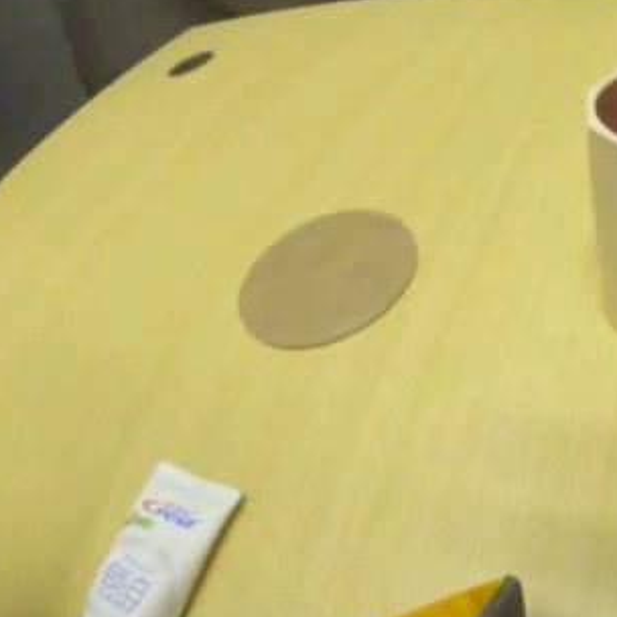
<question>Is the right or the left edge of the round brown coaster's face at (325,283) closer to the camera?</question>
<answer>the right edge</answer>
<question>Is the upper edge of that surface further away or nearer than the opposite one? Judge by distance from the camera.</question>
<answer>further away</answer>
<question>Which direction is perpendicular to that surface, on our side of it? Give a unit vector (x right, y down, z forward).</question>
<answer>x=-0.38, y=-0.64, z=-0.67</answer>
